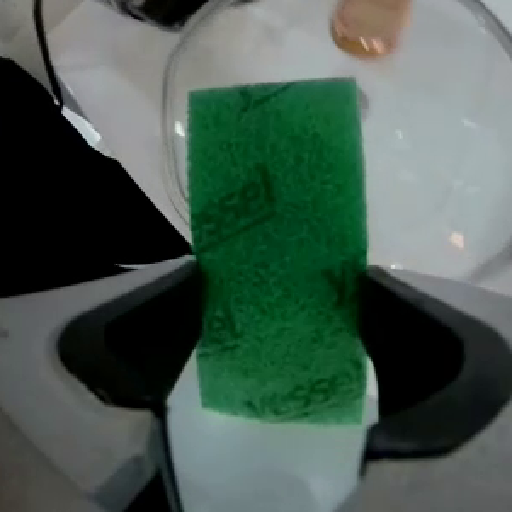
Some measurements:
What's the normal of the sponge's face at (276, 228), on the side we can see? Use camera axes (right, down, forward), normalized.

x=-0.13, y=0.30, z=-0.95

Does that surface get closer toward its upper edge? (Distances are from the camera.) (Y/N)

Y

